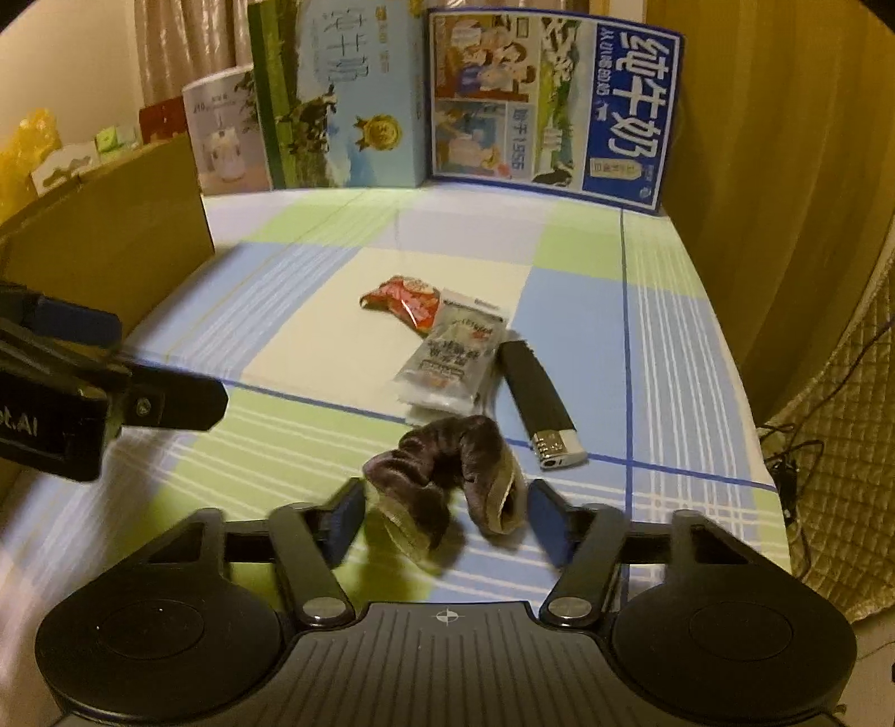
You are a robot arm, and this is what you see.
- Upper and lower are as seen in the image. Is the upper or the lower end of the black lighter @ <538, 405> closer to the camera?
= Lower.
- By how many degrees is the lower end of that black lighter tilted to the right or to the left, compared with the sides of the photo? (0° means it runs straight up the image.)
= Right by 25 degrees.
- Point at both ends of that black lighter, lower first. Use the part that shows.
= <568, 470> and <506, 340>
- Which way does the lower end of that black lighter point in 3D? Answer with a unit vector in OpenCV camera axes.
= (0.21, 0.67, -0.71)
